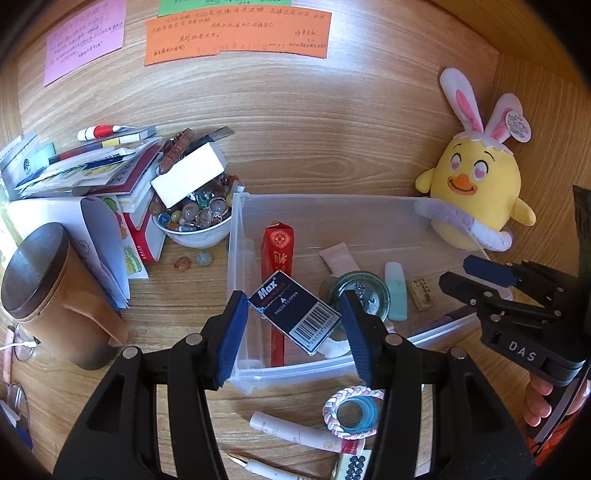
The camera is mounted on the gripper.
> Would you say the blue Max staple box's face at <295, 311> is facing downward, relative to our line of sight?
no
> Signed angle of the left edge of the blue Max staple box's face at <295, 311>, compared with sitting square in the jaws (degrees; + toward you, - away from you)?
-5
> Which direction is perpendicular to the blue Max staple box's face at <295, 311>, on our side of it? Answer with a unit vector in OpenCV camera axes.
[-0.08, -0.64, -0.77]
